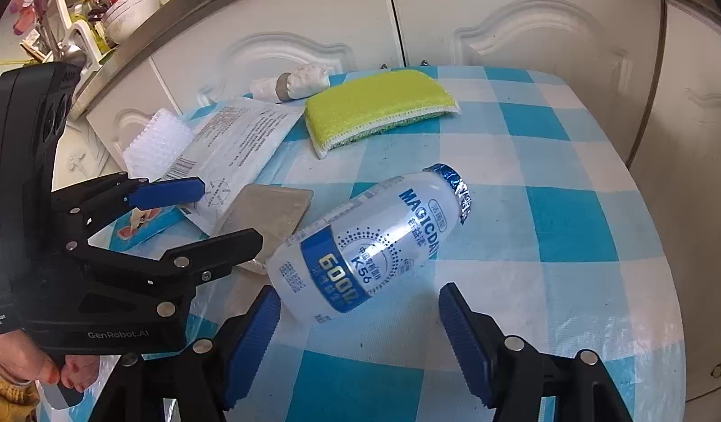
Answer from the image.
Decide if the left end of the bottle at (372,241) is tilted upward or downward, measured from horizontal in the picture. Downward
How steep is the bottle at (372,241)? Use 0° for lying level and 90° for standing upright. 2°
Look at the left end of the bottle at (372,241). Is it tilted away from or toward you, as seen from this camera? Toward me
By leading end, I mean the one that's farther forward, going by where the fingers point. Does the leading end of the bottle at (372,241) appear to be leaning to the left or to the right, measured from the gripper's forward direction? To the right
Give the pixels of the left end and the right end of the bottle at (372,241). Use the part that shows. (281,301) and (461,178)
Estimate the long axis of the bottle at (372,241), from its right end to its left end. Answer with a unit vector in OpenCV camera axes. x=-0.82, y=0.54, z=-0.19
